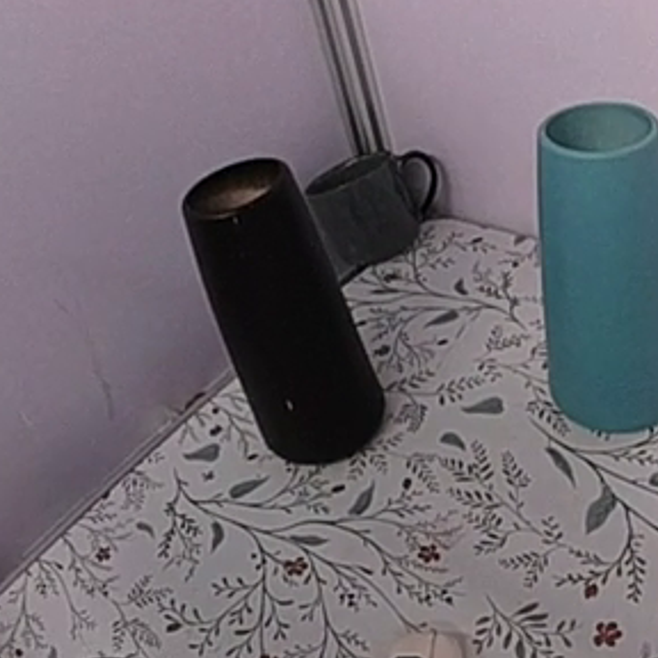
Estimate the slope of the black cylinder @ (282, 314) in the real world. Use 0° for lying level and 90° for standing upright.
88°
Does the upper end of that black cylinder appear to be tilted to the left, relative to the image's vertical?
Yep
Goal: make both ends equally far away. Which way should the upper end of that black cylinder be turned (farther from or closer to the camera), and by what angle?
Turn it farther from the camera by 33°
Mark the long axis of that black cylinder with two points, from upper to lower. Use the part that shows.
(221, 170) and (345, 456)
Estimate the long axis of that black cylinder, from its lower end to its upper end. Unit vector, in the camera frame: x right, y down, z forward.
x=-0.31, y=-0.77, z=-0.55
